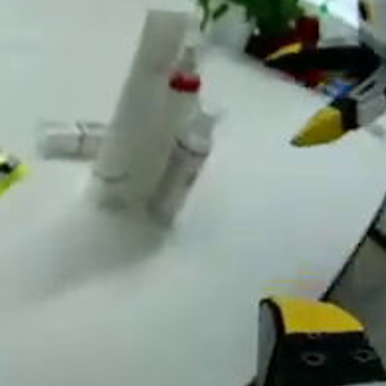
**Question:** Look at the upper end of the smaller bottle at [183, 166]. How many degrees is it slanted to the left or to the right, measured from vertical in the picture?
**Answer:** right by 24 deg

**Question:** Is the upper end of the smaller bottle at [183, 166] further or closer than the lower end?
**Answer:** closer

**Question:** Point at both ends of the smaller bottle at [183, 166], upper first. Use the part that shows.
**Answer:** [207, 111] and [158, 220]

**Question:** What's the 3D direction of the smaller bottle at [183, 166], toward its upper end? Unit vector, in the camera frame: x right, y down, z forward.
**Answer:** x=0.39, y=-0.78, z=-0.49

